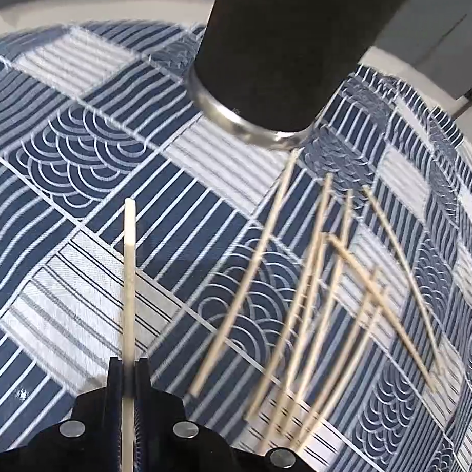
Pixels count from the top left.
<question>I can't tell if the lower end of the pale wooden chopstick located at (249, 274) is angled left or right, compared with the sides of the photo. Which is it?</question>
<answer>left</answer>
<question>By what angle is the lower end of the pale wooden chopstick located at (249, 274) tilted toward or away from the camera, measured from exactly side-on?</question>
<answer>29 deg toward</answer>
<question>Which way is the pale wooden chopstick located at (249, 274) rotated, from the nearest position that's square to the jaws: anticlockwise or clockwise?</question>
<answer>clockwise</answer>
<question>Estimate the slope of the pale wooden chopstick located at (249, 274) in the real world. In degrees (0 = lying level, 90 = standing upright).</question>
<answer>0 deg</answer>
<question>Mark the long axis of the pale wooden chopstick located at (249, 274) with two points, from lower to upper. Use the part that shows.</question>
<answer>(191, 396) and (295, 149)</answer>
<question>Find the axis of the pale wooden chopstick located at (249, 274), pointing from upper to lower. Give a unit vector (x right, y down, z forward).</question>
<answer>(-0.36, 0.79, -0.49)</answer>
